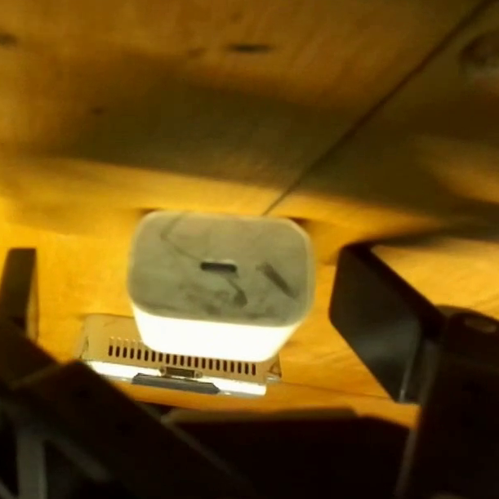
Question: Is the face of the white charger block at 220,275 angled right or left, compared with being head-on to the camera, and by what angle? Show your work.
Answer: Normal (right, down, forward): [0.09, -0.11, -0.99]
Result: Right by 3°

